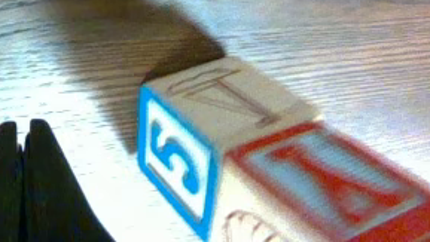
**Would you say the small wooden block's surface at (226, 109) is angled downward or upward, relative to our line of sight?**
Upward.

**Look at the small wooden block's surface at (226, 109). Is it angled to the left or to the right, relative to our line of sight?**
To the right.

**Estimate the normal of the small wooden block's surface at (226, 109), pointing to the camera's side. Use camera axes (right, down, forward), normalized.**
x=0.10, y=-0.78, z=-0.62

